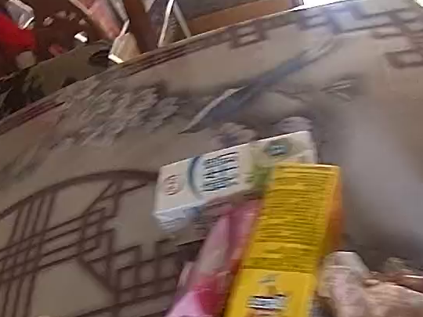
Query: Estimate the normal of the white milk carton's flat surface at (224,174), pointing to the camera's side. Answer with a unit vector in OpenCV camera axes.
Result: (-0.36, -0.73, -0.58)
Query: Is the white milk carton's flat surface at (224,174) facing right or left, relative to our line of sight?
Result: left
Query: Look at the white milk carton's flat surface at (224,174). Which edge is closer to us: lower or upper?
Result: lower
